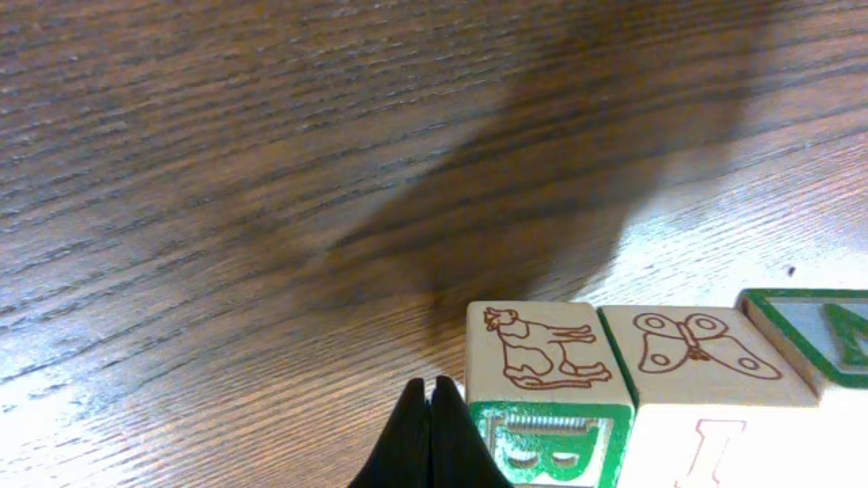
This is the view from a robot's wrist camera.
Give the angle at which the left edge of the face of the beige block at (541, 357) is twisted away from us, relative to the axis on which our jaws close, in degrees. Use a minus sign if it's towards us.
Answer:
1
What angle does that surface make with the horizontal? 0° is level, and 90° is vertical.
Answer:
86 degrees
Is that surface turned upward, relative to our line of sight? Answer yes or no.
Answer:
yes
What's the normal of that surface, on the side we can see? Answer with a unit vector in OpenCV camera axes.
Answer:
(0.00, -0.86, -0.52)
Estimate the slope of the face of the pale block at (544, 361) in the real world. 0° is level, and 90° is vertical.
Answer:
86 degrees
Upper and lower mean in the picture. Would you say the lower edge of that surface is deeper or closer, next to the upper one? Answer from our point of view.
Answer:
closer
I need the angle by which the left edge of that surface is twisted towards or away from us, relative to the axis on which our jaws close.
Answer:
1 degree away
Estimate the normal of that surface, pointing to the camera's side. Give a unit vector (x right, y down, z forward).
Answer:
(0.00, -0.85, -0.52)
